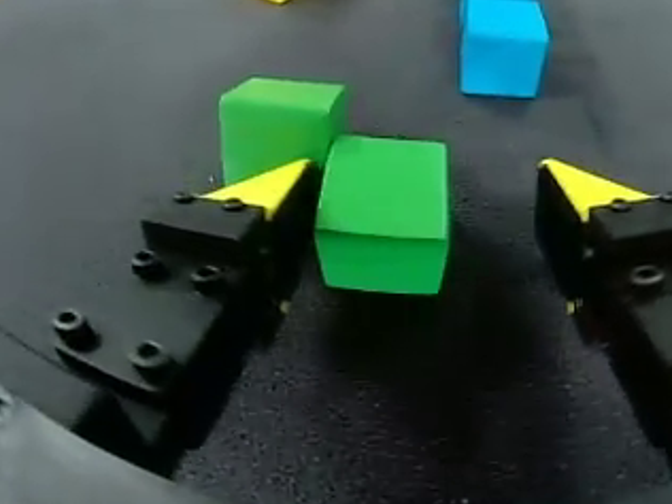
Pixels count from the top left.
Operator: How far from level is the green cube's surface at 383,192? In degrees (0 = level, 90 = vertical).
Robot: 3 degrees.
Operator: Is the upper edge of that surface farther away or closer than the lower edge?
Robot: Farther away.
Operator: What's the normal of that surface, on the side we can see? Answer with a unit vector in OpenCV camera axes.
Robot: x=-0.06, y=-0.48, z=-0.88
